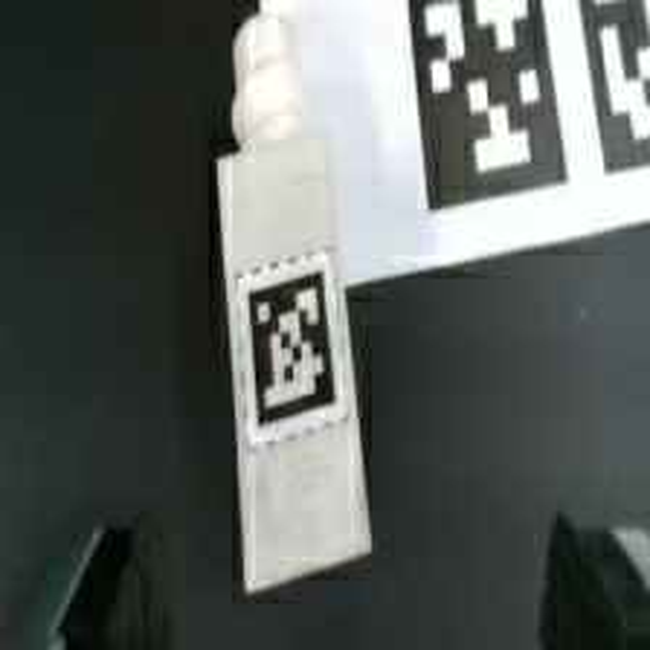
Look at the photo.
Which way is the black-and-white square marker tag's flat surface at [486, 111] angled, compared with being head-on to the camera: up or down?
up
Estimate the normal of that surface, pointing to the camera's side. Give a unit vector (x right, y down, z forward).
[0.00, -0.20, -0.98]
